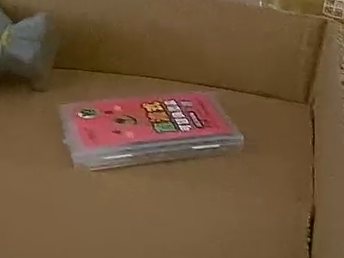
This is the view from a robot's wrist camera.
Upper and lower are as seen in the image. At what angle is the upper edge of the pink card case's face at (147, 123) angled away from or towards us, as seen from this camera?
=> 58 deg away
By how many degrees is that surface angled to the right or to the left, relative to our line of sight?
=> 2 deg right
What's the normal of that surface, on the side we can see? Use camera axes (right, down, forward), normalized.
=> x=0.05, y=-0.84, z=-0.54
